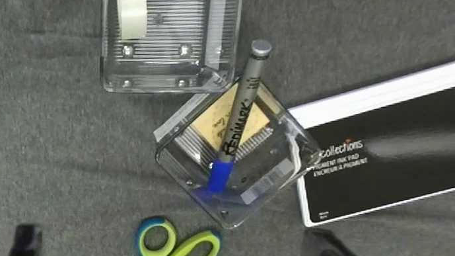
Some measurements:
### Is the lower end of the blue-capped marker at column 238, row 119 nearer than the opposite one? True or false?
false

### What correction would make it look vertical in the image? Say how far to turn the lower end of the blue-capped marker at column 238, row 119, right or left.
turn it right by 18 degrees

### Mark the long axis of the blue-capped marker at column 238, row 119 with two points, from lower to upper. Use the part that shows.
column 213, row 192 and column 264, row 40

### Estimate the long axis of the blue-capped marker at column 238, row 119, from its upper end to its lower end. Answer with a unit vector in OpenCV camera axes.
[-0.18, 0.64, 0.75]

